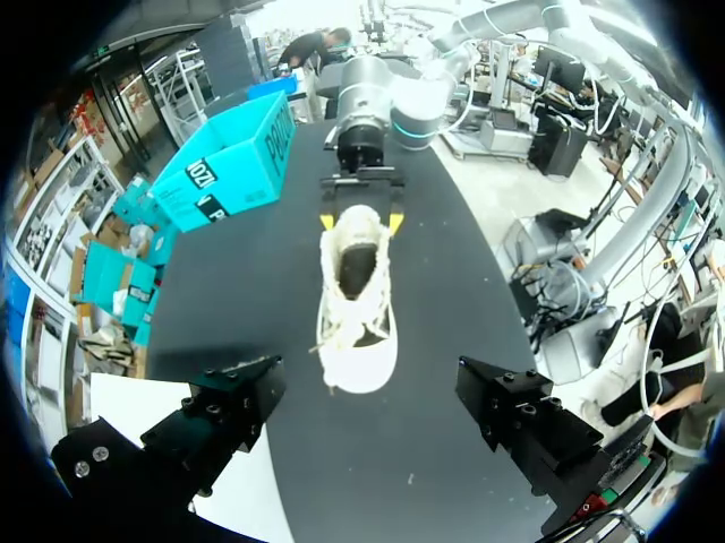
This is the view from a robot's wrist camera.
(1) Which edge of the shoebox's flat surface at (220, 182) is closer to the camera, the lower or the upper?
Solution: upper
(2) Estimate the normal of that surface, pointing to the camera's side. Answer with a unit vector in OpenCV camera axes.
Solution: (0.17, 0.83, -0.54)
